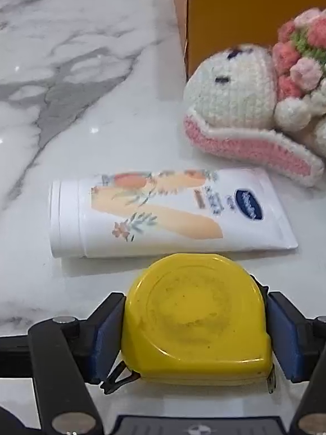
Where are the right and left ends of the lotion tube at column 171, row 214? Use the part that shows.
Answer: column 295, row 205 and column 48, row 222
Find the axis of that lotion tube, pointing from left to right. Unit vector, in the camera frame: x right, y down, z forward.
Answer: (0.96, -0.07, 0.27)
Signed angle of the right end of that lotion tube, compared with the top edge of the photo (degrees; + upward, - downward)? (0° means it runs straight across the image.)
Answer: 4
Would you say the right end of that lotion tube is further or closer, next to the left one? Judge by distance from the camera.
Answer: further
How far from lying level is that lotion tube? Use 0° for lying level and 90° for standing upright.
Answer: 12 degrees
